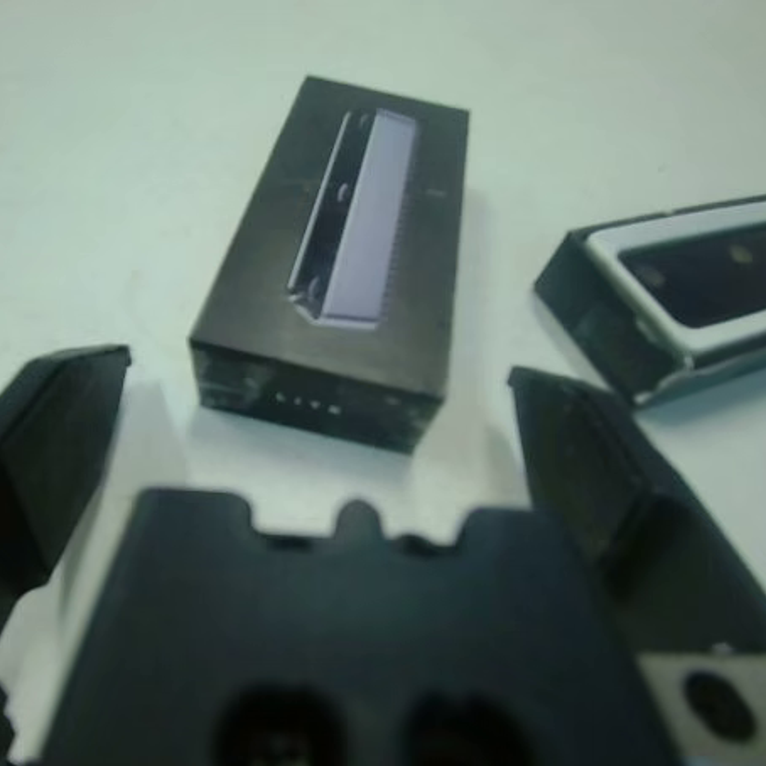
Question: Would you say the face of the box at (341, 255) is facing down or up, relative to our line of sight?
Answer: up

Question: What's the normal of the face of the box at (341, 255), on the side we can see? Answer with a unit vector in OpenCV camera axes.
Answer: [0.21, -0.55, -0.81]

